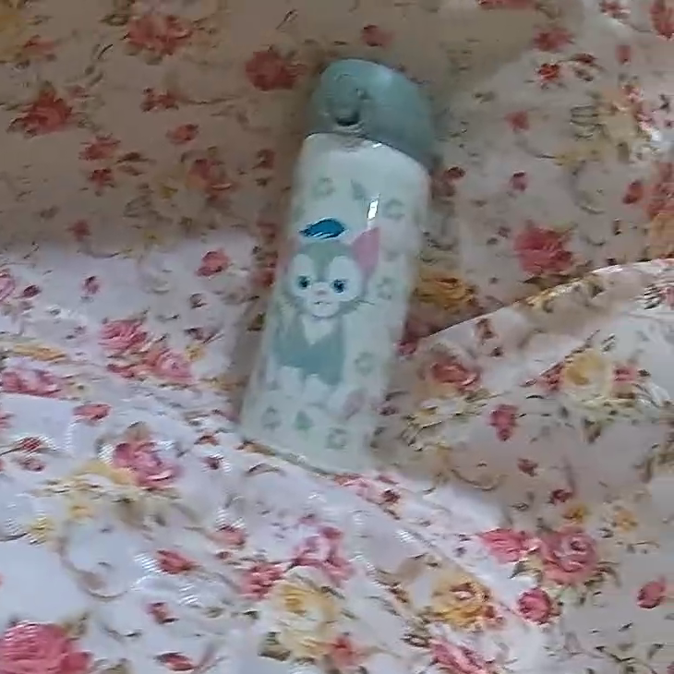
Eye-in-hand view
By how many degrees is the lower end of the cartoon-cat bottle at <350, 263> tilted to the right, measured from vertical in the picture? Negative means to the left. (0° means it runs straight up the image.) -11
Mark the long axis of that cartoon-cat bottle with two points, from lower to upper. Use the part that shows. <301, 462> and <377, 64>
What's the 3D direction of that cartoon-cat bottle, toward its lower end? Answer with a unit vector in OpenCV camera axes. (-0.27, 0.96, -0.01)
